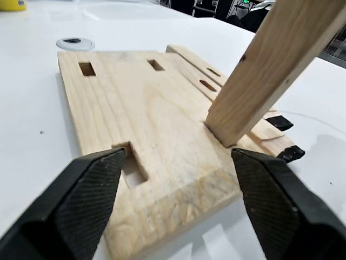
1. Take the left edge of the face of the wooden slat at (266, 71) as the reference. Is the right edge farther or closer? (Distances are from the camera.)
Closer
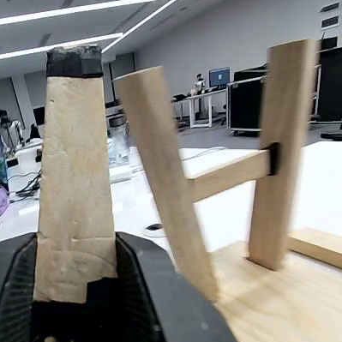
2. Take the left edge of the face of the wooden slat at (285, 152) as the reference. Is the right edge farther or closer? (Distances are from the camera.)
Closer
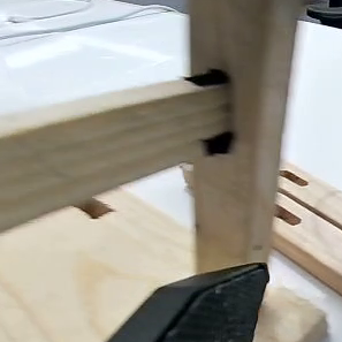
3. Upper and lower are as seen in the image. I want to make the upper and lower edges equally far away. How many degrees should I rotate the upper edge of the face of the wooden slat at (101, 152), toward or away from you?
Turn it away from me by 18 deg
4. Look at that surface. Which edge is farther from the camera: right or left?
Right
